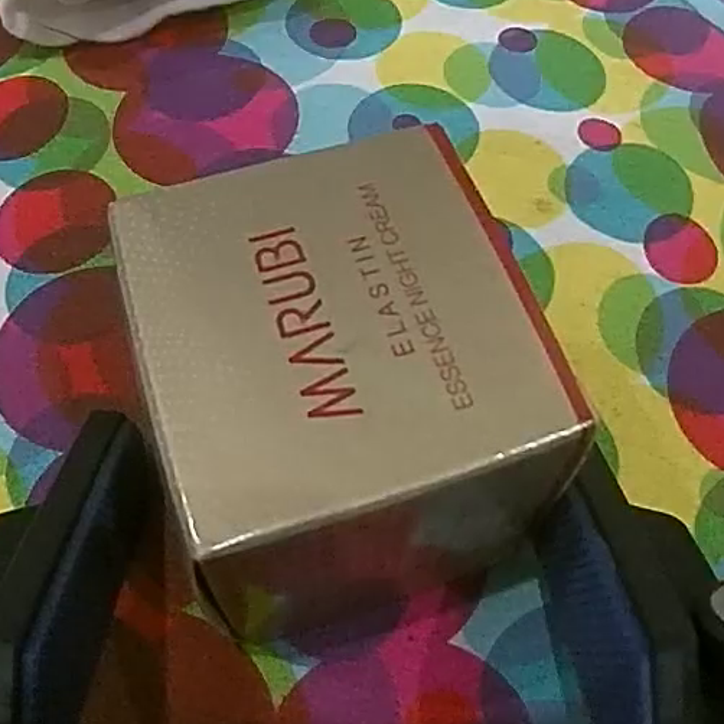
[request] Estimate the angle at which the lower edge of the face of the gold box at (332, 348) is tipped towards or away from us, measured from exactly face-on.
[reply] 27 degrees towards
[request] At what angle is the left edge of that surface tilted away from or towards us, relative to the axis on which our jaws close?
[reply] 1 degree away
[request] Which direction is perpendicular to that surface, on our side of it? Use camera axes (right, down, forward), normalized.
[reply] [0.01, -0.45, -0.89]
